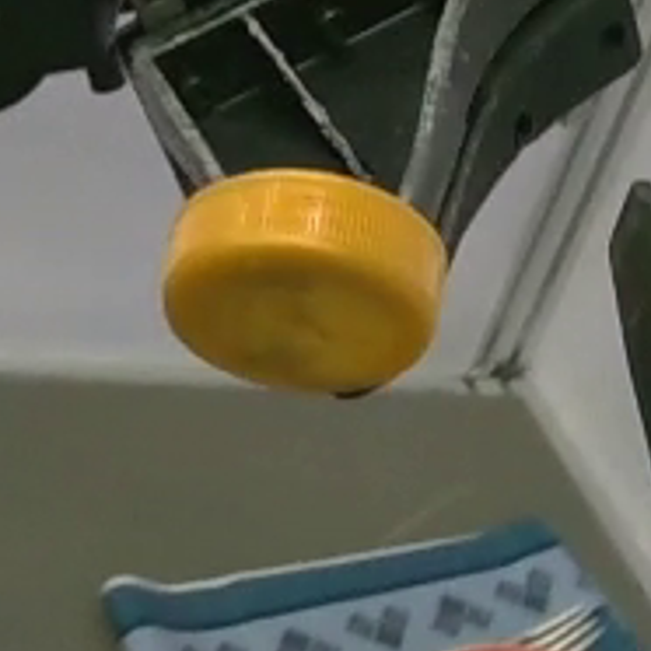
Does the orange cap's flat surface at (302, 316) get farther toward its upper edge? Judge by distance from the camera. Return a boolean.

False

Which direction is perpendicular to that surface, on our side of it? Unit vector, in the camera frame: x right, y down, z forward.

x=-0.09, y=0.78, z=-0.62

